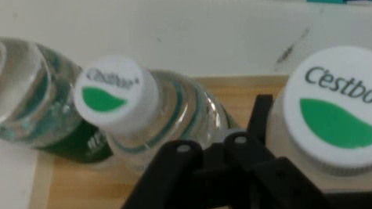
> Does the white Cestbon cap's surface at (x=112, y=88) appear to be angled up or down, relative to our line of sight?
Up.
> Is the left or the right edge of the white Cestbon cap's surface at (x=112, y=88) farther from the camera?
The left edge.
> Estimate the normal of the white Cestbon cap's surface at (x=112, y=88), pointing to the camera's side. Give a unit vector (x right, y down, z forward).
x=-0.27, y=-0.28, z=-0.92
